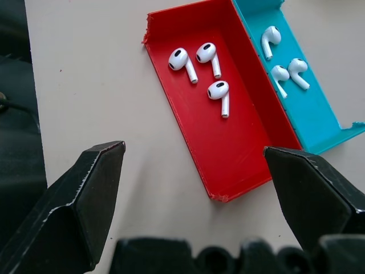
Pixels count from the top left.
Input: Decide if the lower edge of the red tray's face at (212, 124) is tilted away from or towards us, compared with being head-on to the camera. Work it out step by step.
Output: Normal (right, down, forward): (0.18, -0.21, -0.96)
Result: Towards
